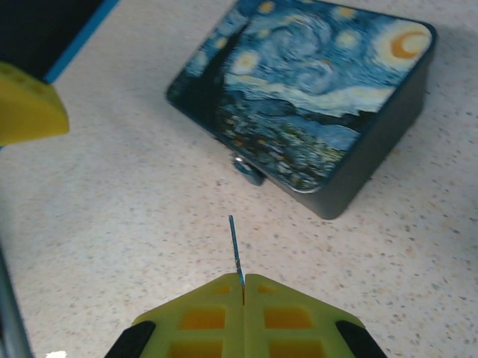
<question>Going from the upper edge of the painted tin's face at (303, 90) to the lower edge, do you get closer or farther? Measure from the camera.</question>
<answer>closer</answer>
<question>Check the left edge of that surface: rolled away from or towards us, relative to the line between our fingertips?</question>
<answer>away</answer>
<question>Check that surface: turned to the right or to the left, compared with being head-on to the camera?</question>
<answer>left</answer>
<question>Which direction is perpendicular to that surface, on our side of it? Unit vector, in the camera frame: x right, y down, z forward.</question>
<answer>x=-0.45, y=-0.35, z=-0.82</answer>
